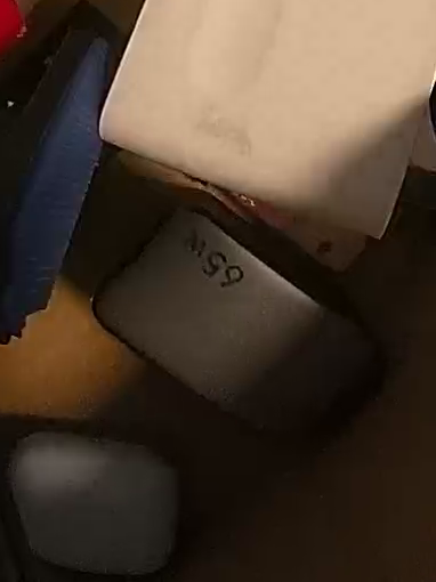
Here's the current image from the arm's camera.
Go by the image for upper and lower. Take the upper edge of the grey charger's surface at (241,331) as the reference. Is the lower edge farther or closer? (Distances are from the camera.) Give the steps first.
Normal (right, down, forward): x=0.02, y=0.24, z=-0.97
Result: farther
